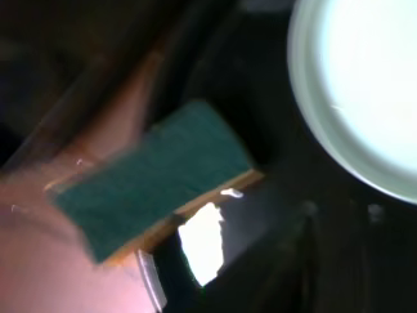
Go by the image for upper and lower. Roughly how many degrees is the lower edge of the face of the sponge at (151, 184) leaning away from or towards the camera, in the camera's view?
2 degrees towards the camera

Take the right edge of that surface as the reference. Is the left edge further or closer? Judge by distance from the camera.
further

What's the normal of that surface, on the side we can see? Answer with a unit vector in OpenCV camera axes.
x=-0.11, y=-0.09, z=-0.99

